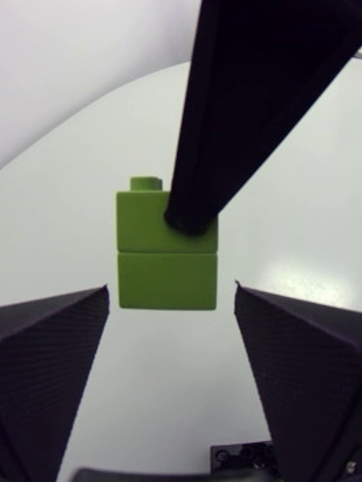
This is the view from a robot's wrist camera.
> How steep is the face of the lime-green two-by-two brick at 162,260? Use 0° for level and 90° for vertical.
47 deg.
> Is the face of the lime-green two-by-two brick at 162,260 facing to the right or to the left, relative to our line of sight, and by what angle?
3 deg left.
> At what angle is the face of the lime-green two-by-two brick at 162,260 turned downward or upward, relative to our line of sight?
8 deg down.
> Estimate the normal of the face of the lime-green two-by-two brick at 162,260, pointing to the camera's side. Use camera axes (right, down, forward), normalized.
[0.01, 0.08, -1.00]
